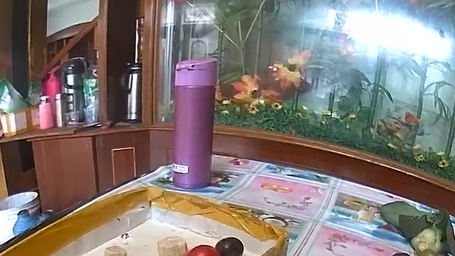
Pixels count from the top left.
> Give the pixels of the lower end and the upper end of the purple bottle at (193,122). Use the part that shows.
(189,188) and (198,57)
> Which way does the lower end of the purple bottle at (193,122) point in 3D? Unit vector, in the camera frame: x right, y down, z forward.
x=-0.09, y=0.99, z=0.11
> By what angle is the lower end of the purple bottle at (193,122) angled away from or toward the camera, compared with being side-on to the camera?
away by 6 degrees
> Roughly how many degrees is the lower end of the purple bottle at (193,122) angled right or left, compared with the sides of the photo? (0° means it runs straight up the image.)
left by 4 degrees
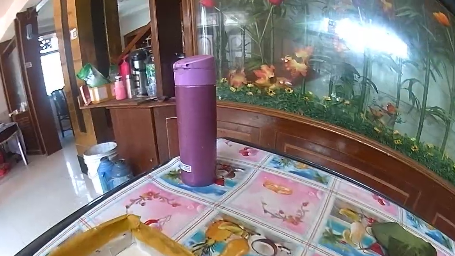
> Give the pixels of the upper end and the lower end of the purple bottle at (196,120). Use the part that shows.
(194,55) and (198,186)
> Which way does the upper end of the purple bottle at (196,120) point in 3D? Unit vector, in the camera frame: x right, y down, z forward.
x=0.04, y=-0.97, z=-0.24
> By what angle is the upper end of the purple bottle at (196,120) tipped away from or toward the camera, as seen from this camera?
toward by 13 degrees
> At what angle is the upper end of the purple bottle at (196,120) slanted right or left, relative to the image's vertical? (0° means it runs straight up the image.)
left by 2 degrees
